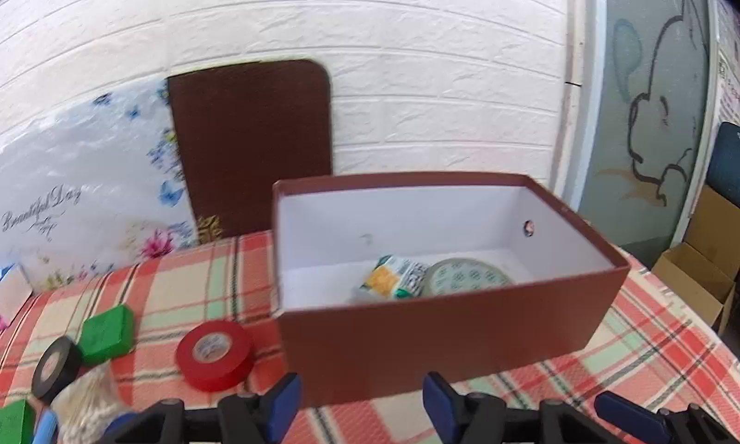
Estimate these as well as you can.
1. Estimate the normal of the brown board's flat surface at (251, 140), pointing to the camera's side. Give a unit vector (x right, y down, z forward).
[0.35, 0.37, -0.86]
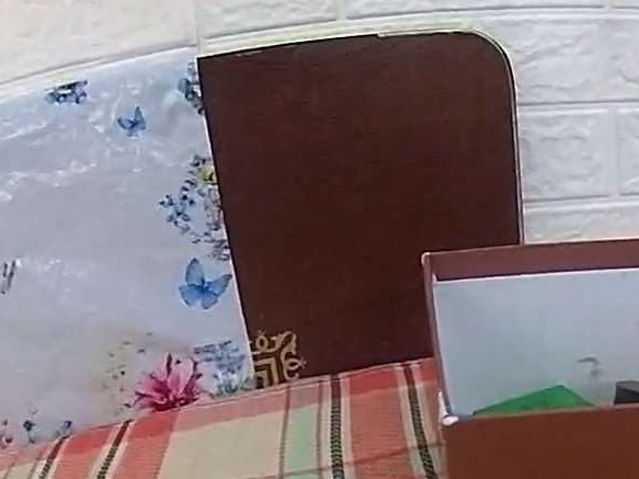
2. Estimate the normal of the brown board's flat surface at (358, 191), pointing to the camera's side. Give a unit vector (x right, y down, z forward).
[0.05, 0.16, -0.99]
